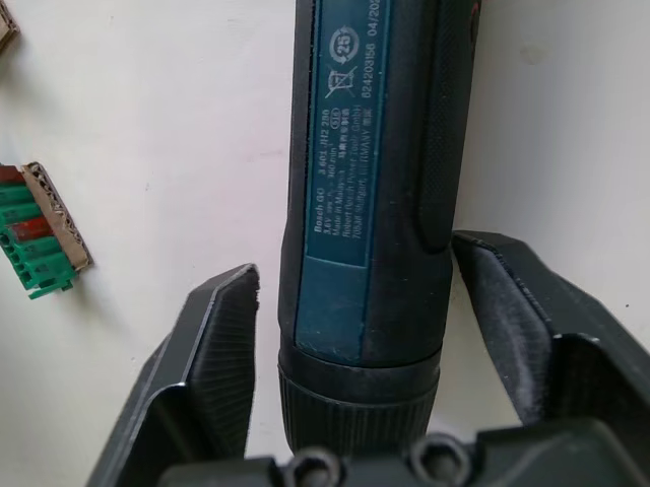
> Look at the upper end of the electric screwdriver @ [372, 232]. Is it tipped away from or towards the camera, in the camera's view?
Towards.
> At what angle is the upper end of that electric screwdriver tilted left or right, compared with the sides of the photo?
Right by 4 degrees.
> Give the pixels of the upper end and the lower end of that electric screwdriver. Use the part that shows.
[387, 0] and [356, 457]
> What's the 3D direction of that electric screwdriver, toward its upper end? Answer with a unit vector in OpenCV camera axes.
x=0.04, y=-0.97, z=-0.26
